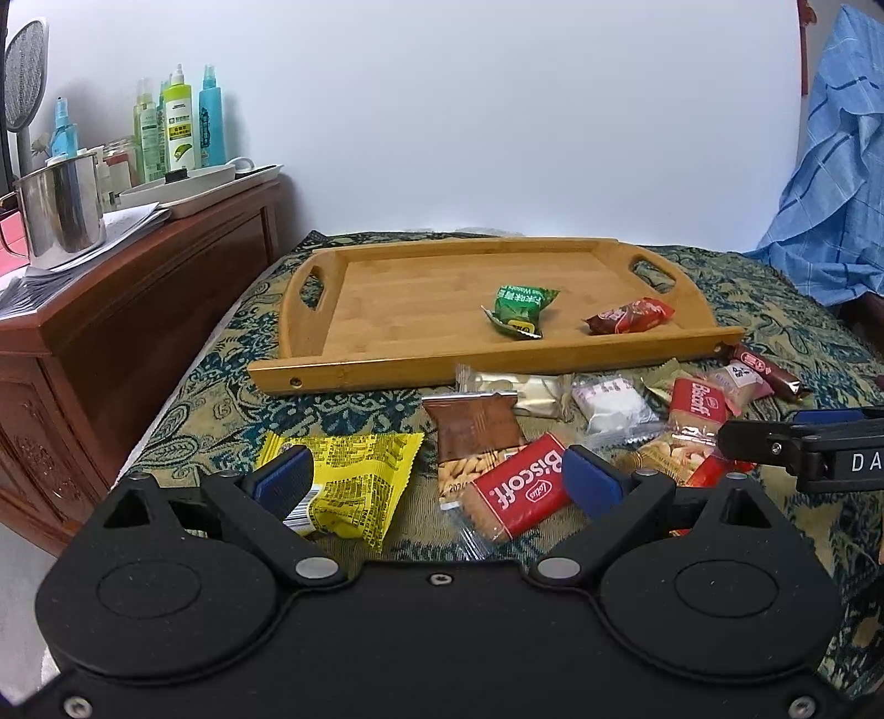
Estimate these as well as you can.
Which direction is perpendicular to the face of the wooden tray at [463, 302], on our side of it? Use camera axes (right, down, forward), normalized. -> [-0.03, -0.85, -0.53]
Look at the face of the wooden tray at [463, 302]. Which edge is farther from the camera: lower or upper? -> Upper
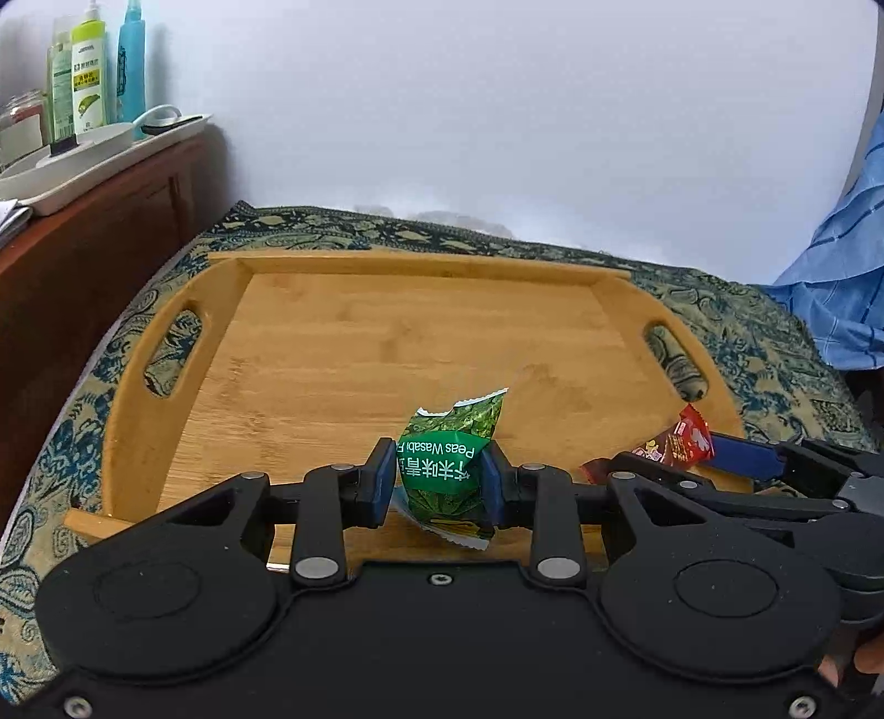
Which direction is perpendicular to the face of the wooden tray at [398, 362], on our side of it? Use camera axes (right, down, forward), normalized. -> [0.11, -0.74, -0.66]
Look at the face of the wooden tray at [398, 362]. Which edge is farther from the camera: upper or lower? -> Upper
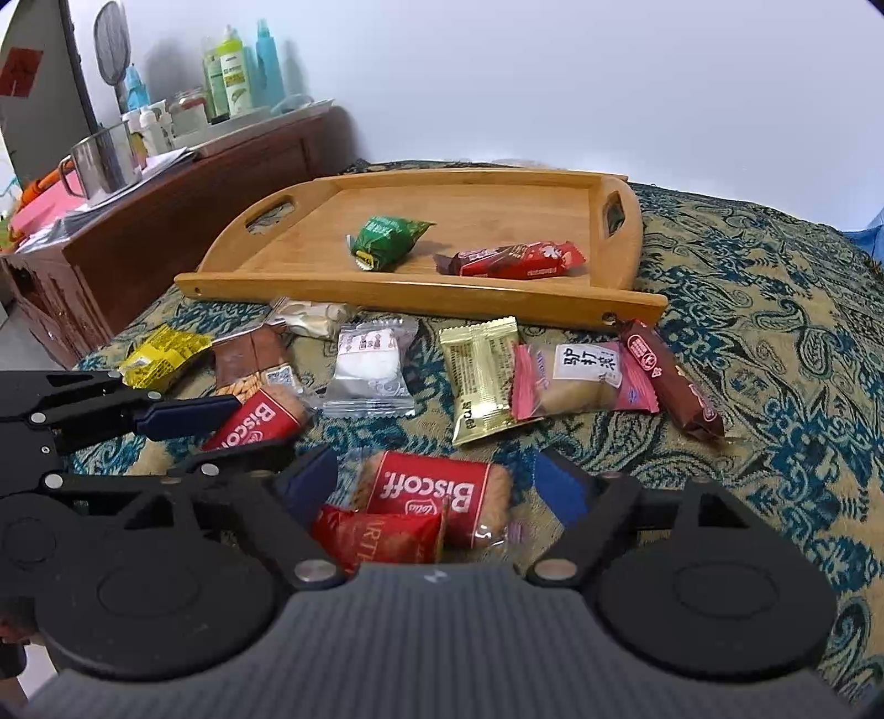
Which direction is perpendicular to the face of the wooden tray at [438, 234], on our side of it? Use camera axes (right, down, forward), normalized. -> [-0.12, -0.77, -0.63]
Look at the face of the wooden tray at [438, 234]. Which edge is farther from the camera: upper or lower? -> Upper
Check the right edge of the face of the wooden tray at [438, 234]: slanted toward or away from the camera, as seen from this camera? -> Toward
